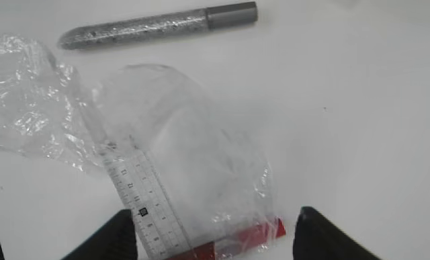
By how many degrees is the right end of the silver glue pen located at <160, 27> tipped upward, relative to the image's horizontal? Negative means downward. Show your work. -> Ends: right <257, 12>; left <57, 43>
Result: 9
